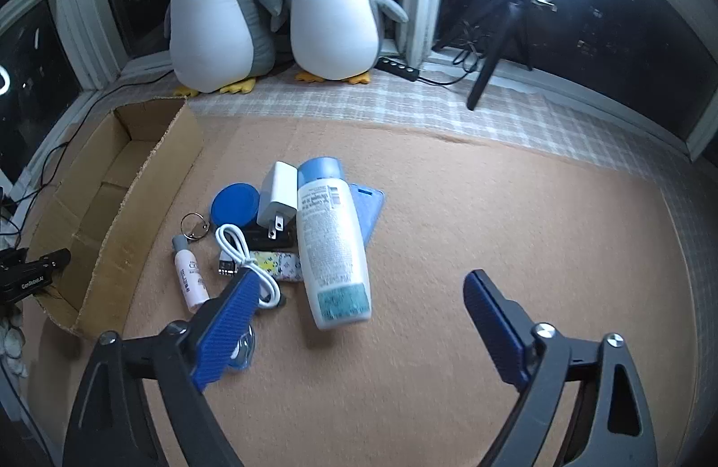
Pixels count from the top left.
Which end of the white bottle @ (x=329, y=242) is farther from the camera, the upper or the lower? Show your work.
Ends: upper (x=318, y=157); lower (x=343, y=327)
Axis, lower to upper (right, down, forward): [-0.18, -0.87, 0.46]
Result: Upper.
